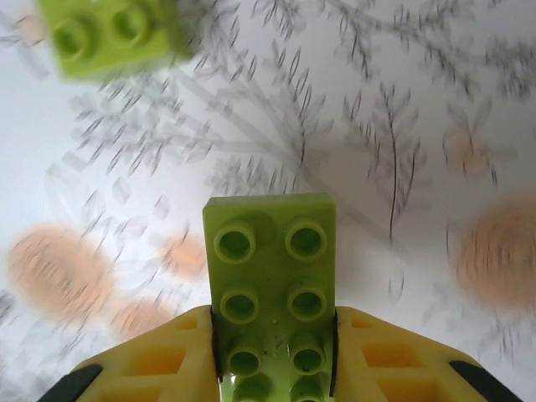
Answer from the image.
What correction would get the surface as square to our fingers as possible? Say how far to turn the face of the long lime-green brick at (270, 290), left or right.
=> 0°.
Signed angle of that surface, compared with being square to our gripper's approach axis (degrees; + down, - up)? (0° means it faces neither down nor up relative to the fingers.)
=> -13
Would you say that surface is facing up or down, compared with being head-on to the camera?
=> Down.
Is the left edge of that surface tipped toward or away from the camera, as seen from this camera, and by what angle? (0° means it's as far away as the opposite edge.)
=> 0°.
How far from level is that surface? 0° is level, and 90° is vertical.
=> 6°.
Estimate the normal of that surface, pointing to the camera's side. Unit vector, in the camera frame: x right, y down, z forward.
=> x=-0.01, y=0.21, z=-0.98
